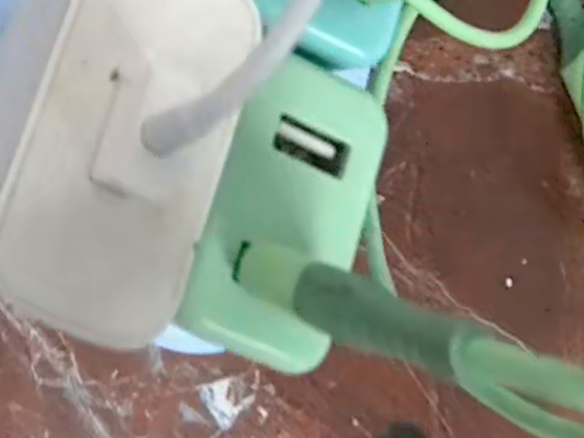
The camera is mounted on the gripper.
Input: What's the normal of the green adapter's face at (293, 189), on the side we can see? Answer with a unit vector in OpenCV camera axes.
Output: x=0.51, y=0.09, z=-0.85
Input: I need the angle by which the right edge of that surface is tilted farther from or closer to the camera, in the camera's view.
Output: farther from the camera by 31 degrees
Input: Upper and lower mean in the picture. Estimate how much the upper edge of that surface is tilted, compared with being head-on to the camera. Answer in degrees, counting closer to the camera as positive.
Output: 5
